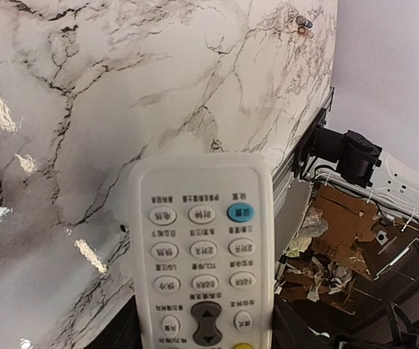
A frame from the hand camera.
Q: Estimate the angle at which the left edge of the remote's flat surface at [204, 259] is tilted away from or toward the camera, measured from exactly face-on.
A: 4 degrees toward the camera.
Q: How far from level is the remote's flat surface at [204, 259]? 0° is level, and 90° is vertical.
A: 58 degrees.
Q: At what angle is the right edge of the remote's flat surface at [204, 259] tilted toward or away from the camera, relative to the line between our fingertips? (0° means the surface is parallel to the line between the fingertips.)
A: 5 degrees away from the camera.
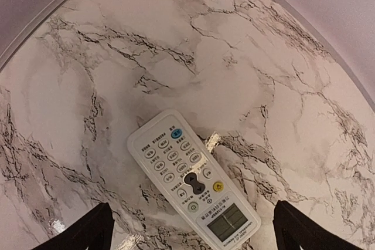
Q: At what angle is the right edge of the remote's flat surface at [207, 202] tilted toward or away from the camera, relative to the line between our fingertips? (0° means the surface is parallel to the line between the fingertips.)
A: 11 degrees away from the camera.
